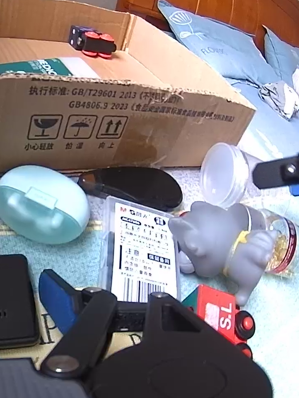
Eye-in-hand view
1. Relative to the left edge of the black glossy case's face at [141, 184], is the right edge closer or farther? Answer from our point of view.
Farther
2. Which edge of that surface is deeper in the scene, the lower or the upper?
Upper
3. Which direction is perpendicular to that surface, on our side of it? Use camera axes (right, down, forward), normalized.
x=0.46, y=-0.62, z=-0.63
